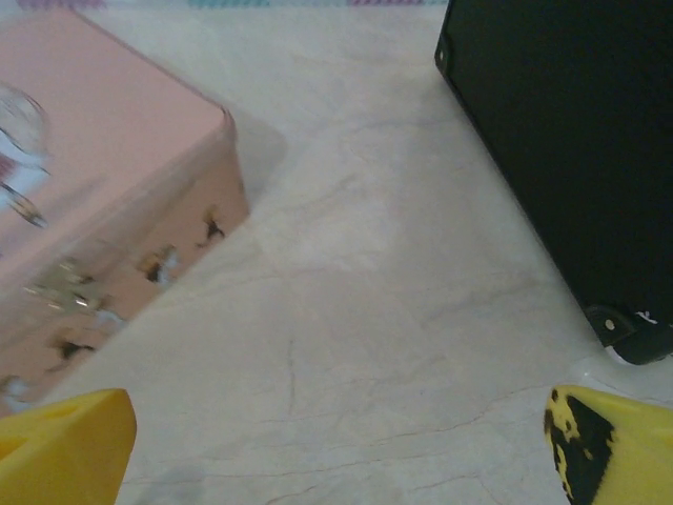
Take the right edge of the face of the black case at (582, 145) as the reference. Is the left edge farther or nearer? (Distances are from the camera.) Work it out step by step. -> Normal (right, down, forward): x=-0.97, y=0.21, z=-0.14
Result: farther
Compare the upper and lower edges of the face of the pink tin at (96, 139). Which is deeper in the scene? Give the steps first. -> Normal (right, down, forward): x=0.06, y=-0.51, z=-0.86
Result: upper
